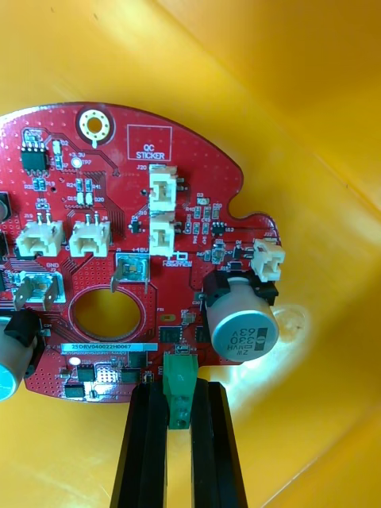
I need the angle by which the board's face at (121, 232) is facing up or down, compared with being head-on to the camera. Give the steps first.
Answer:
Normal (right, down, forward): [0.10, 0.44, -0.89]
Result: Down by 22 degrees
